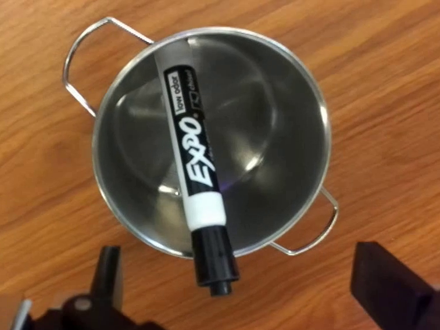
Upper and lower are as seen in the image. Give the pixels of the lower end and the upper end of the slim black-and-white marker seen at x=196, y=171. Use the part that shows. x=221, y=295 and x=171, y=42
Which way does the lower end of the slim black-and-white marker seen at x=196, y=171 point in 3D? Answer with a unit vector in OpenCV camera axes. (0.20, 0.90, -0.38)
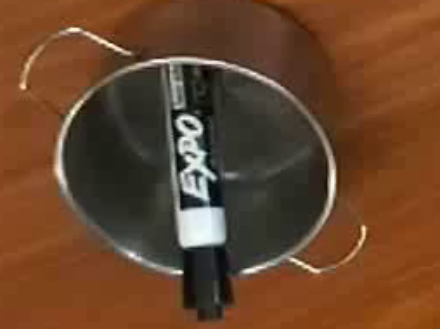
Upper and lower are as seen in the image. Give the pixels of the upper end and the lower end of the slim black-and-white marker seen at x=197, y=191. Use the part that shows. x=184, y=62 and x=211, y=319
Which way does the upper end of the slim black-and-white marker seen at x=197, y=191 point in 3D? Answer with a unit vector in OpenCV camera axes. (-0.09, -0.97, 0.22)
